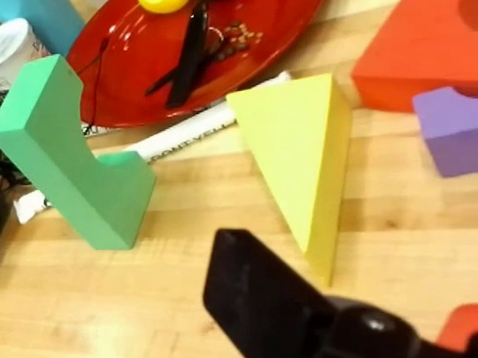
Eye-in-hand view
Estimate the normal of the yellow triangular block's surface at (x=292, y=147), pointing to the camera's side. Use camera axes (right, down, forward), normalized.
x=-0.41, y=-0.56, z=-0.71
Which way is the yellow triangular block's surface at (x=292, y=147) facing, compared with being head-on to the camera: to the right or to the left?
to the left
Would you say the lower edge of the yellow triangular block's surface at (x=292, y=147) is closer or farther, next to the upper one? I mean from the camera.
closer
